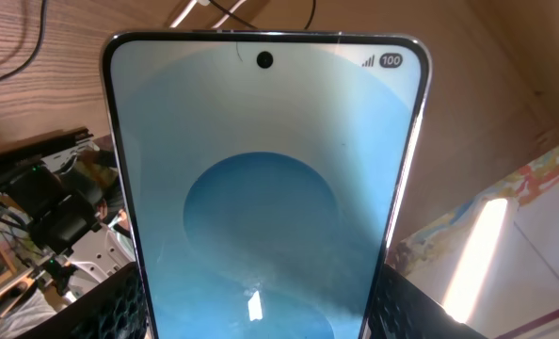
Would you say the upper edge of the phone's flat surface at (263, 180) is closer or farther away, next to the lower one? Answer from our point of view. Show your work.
Normal (right, down, forward): (0.03, 0.40, -0.92)
Result: closer
